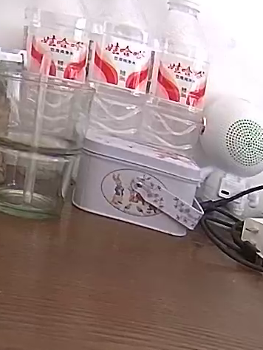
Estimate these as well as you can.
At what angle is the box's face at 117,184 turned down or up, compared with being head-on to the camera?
Down by 11 deg
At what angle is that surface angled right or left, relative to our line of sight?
Right by 3 deg
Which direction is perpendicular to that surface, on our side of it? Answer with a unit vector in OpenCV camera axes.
[0.08, 0.17, -0.98]
